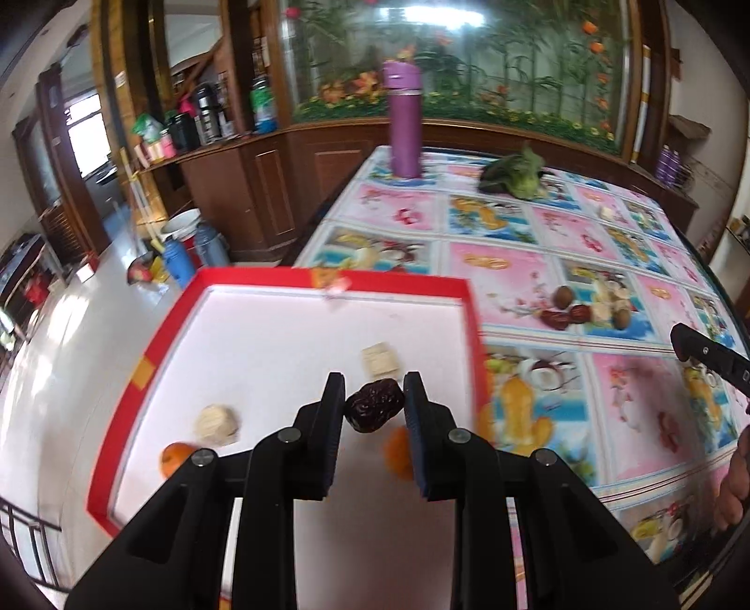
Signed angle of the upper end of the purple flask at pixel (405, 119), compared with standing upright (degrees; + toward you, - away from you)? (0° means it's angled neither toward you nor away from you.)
2
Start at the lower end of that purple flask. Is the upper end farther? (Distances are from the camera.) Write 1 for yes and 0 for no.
0
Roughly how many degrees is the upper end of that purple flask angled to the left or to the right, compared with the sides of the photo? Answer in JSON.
{"direction": "left", "degrees": 2}
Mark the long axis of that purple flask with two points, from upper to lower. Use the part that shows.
(403, 60) and (407, 179)
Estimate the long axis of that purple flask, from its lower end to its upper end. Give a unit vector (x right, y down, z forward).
(-0.06, -0.69, -0.72)
